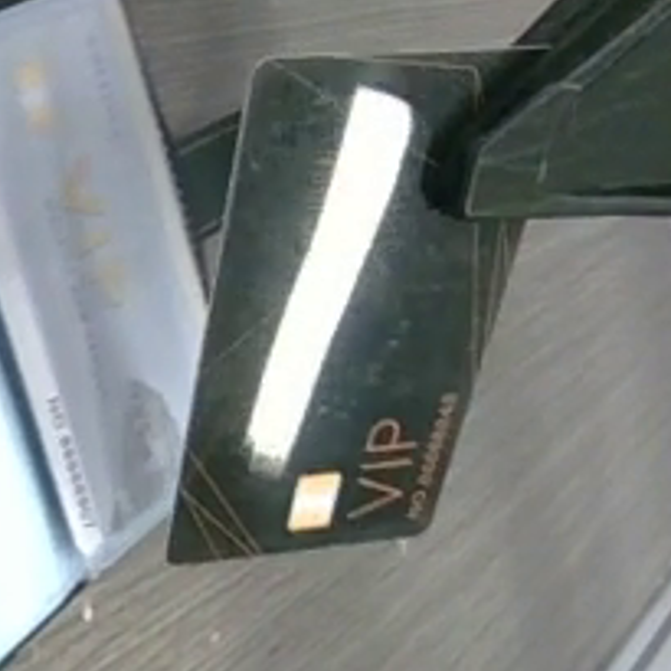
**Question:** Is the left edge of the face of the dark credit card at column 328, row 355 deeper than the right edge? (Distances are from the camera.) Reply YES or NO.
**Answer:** NO

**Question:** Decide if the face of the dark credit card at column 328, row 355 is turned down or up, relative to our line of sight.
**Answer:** Down

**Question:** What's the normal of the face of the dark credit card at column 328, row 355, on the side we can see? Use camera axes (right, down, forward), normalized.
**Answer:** [0.50, 0.41, -0.76]

